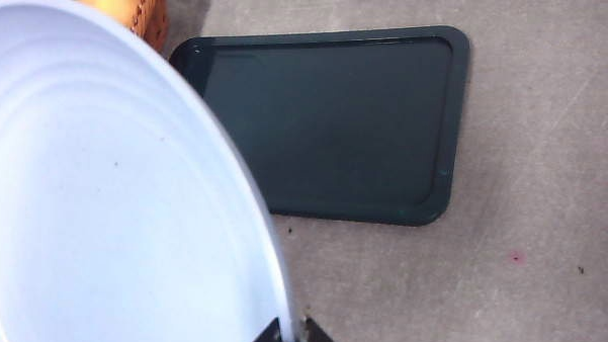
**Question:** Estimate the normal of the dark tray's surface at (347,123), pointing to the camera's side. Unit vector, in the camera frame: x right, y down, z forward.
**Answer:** (-0.28, -0.42, -0.86)

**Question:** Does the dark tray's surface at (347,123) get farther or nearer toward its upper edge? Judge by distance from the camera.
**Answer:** farther

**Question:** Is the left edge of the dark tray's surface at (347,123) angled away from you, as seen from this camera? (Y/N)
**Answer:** Y

